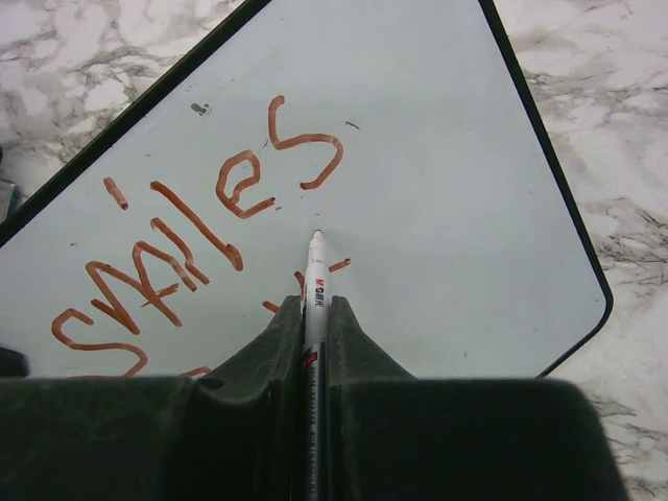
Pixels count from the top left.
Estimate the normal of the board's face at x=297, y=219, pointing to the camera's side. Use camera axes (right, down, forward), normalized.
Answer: [0.29, 0.39, -0.88]
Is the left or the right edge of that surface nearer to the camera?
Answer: left
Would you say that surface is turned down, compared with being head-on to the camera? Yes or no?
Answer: yes
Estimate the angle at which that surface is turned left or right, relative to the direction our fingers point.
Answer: 19° right
